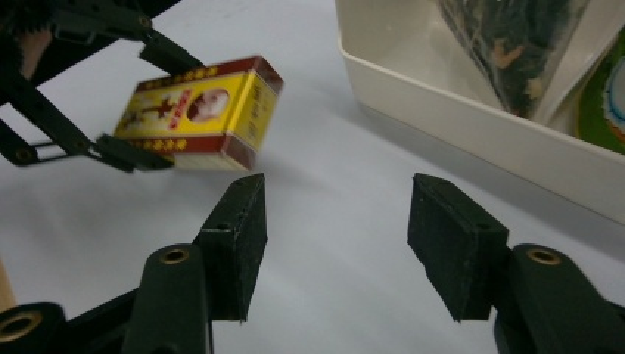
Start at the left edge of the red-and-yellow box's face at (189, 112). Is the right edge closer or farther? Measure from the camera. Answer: closer
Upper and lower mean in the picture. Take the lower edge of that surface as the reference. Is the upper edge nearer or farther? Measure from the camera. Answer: farther
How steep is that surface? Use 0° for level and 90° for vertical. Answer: 20°
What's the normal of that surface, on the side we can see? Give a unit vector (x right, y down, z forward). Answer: [-0.48, -0.37, -0.80]
